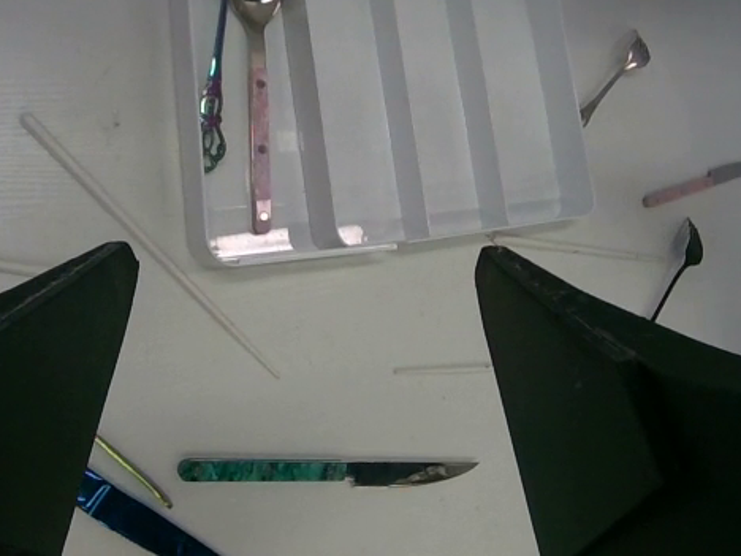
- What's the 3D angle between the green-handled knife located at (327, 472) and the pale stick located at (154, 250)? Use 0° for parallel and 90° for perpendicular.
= 35 deg
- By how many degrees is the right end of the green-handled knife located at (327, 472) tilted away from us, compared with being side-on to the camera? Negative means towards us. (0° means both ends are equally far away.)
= 32
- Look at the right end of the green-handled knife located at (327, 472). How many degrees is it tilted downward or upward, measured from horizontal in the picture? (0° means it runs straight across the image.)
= Down by 1 deg
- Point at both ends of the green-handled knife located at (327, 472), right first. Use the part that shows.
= (476, 475) and (177, 468)
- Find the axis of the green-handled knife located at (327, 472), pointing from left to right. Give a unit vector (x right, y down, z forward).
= x=0.83, y=0.16, z=0.54
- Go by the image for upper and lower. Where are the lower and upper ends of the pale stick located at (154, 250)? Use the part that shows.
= (279, 377) and (22, 115)
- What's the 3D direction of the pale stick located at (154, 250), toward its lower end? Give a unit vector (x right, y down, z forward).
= x=0.62, y=0.69, z=0.37
